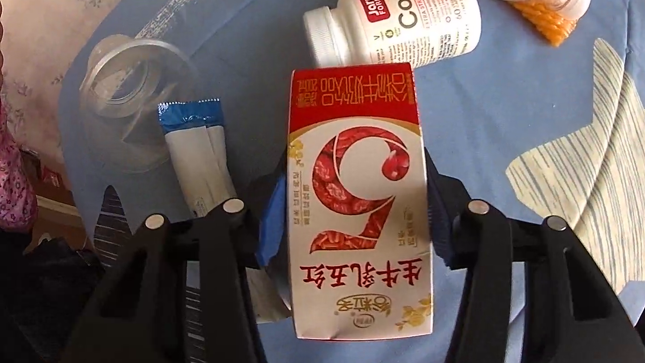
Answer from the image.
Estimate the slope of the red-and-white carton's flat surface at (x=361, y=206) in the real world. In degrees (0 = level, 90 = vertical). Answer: 3°
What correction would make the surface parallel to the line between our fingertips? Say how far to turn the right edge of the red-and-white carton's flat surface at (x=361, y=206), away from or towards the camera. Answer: turn it away from the camera by 2°
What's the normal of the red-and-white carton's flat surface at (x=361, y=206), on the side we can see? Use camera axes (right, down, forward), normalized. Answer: x=-0.14, y=-0.11, z=-0.98
